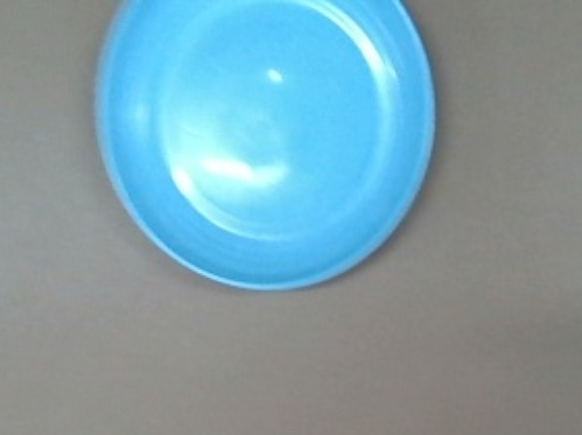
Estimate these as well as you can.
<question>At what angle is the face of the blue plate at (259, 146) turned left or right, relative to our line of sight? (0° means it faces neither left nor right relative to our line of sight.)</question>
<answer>5 degrees left</answer>
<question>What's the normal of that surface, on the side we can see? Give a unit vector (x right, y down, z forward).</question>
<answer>(-0.06, -0.07, -1.00)</answer>
